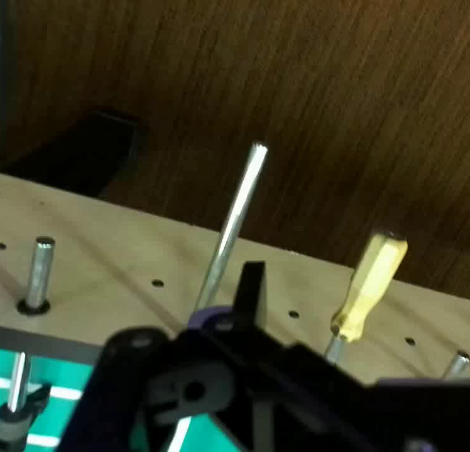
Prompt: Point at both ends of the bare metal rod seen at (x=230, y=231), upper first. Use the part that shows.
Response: (x=262, y=143) and (x=197, y=321)

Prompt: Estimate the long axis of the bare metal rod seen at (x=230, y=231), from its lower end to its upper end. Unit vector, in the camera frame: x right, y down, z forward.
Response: [0.31, -0.87, -0.39]

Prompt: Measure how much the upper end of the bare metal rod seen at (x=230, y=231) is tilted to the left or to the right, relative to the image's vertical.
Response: right by 20°

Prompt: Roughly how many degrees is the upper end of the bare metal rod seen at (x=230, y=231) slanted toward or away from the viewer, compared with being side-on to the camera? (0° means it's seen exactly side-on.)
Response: toward by 25°

